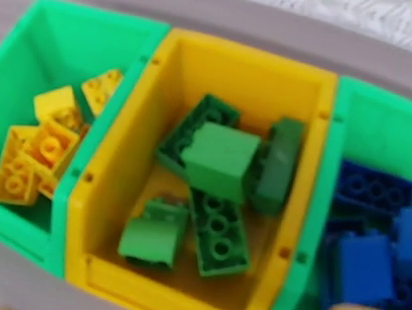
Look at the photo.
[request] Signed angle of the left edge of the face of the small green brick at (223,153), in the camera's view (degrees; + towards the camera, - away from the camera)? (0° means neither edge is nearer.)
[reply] -6
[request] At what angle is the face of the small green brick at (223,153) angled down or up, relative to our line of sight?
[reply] 36° up
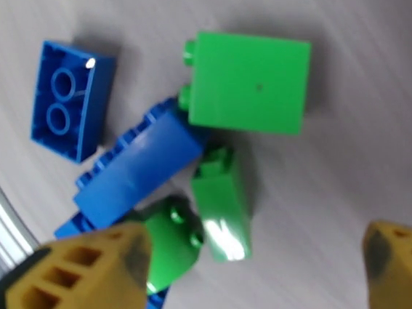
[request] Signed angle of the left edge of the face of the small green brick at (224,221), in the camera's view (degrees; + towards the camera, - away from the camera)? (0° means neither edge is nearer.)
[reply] -3
